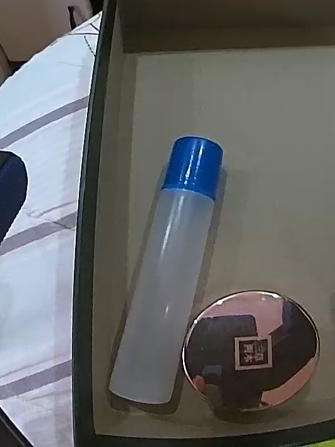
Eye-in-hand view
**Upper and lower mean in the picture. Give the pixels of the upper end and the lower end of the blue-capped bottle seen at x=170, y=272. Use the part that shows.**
x=201, y=137 and x=136, y=402

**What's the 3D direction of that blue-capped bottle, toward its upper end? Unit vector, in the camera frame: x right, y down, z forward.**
x=0.23, y=-0.96, z=0.18

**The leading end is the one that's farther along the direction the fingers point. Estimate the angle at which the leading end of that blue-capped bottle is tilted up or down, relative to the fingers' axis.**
up by 37°

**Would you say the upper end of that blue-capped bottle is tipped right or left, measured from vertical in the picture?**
right

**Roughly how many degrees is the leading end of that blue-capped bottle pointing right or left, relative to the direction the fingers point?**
right by 15°

